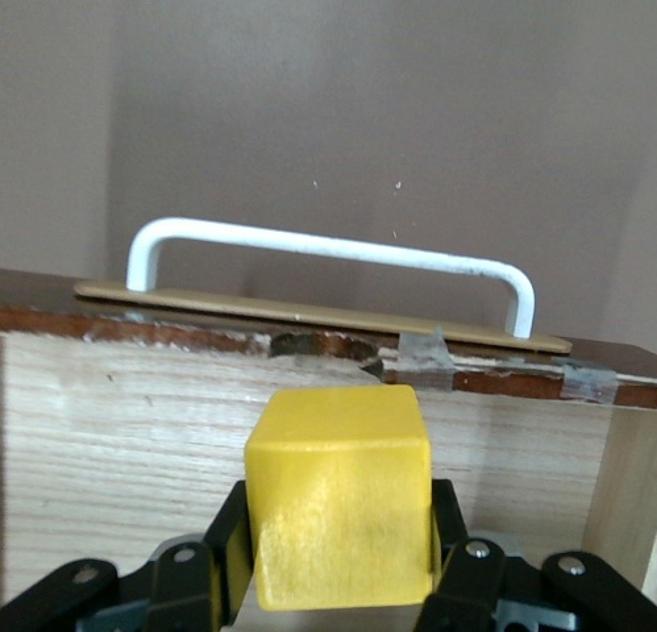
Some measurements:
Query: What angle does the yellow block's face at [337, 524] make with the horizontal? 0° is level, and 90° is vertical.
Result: 9 deg
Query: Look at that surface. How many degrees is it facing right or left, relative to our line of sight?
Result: Left by 4 deg
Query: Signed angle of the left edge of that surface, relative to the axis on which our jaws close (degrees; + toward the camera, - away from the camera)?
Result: 0
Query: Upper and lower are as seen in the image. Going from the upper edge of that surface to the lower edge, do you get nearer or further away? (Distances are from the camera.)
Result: Further away
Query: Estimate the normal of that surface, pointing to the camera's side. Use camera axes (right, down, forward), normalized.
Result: x=-0.09, y=0.11, z=-0.99
